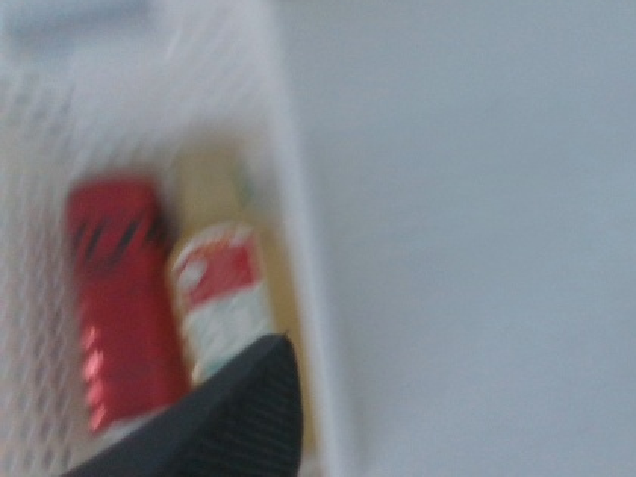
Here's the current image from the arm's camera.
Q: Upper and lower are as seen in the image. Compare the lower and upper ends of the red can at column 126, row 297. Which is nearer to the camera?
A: Lower
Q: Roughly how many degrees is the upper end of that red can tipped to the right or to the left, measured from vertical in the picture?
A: Left by 7 degrees
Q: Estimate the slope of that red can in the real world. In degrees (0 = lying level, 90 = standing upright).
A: 3 degrees
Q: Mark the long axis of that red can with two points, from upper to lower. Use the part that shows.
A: column 112, row 176 and column 141, row 421
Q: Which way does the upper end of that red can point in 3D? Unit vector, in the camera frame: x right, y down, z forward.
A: x=-0.20, y=-0.91, z=0.36
